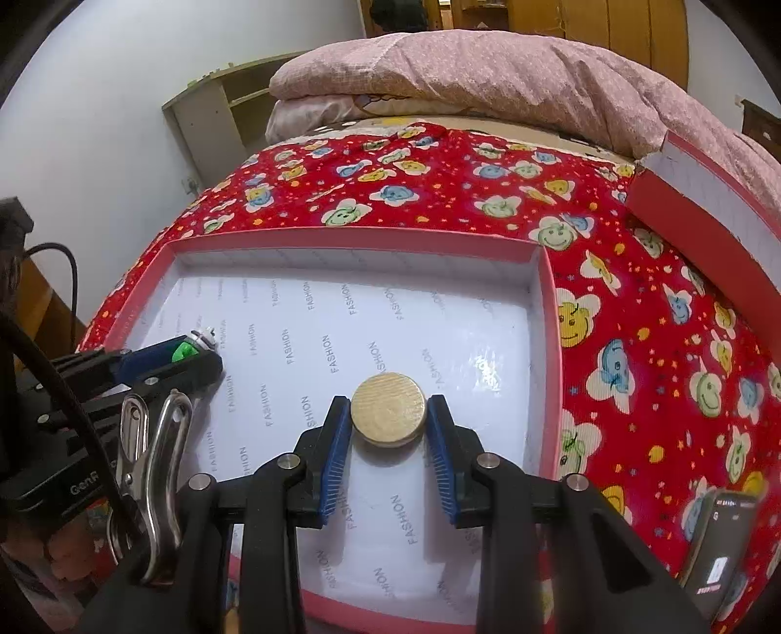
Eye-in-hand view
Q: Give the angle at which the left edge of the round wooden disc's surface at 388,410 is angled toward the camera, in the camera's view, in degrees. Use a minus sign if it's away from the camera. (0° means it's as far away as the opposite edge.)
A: -7
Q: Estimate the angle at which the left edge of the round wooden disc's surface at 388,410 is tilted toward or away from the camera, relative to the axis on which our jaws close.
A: away from the camera by 6 degrees
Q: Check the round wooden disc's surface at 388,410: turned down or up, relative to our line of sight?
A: up
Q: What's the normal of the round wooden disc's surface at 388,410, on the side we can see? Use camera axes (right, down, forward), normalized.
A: x=-0.11, y=-0.58, z=-0.81
